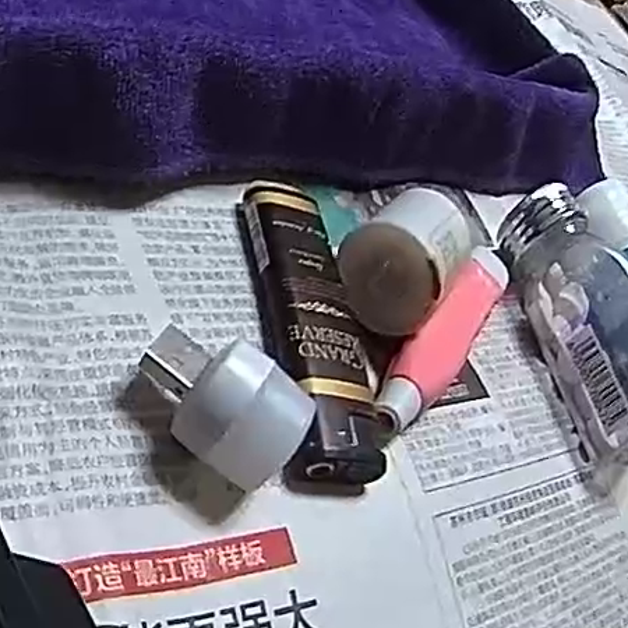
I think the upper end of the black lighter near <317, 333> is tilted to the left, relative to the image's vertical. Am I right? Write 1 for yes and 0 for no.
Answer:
1
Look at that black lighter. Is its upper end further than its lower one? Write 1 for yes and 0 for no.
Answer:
1
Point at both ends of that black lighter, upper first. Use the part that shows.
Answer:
<264, 178> and <359, 490>
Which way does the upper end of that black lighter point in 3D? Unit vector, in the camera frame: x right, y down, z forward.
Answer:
(-0.28, -0.80, 0.53)
